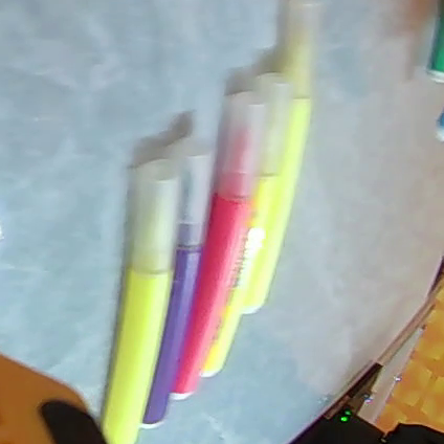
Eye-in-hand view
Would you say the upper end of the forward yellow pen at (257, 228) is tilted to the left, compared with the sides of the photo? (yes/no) no
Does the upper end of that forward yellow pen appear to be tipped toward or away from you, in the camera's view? toward
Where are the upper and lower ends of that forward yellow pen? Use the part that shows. (284, 74) and (211, 377)
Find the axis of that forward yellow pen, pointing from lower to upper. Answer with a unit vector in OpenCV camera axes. [0.14, -0.87, -0.48]
